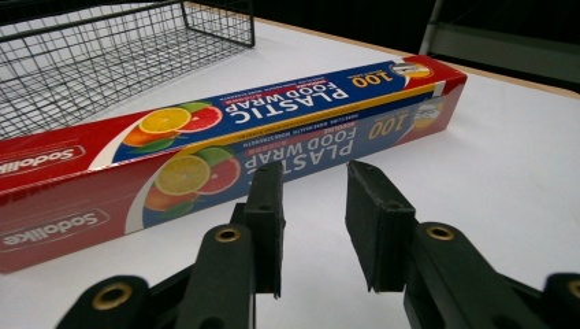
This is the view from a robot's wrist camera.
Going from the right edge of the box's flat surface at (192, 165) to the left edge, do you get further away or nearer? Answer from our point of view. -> nearer
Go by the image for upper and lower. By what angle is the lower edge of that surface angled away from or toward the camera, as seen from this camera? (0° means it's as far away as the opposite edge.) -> 37° away
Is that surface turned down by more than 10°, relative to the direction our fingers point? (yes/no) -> yes
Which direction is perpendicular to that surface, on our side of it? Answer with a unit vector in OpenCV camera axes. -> [0.43, 0.59, -0.68]
